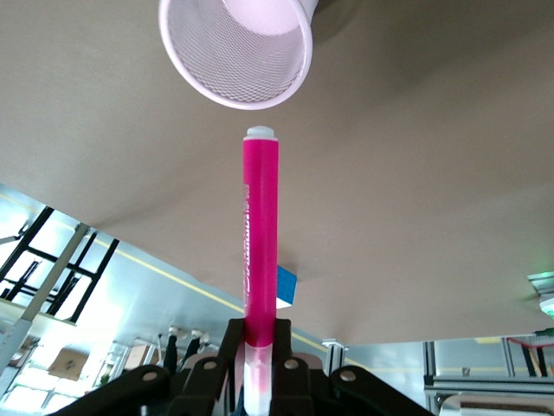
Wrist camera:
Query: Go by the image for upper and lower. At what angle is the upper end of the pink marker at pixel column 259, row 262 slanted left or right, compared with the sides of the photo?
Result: right by 1 deg
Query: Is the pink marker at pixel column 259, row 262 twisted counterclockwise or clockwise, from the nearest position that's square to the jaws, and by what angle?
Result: clockwise by 3 deg
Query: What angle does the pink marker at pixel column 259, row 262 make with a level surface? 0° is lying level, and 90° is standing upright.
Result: 44 deg
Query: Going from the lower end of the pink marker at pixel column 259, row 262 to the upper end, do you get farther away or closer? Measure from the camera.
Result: closer
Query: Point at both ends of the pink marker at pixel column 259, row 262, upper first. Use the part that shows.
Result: column 262, row 126 and column 257, row 415
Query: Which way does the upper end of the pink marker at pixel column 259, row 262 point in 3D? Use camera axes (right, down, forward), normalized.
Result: x=0.03, y=-0.98, z=-0.17
